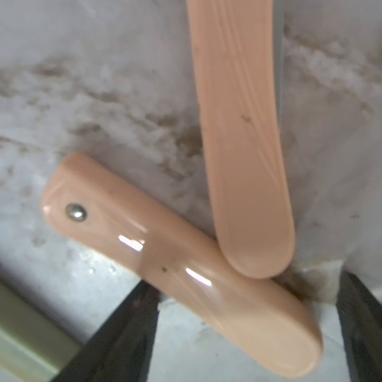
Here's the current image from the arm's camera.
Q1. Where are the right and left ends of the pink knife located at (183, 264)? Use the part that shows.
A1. (322, 354) and (49, 176)

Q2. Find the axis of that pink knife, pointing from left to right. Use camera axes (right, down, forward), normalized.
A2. [0.84, 0.55, 0.04]

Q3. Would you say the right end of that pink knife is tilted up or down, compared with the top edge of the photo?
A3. down

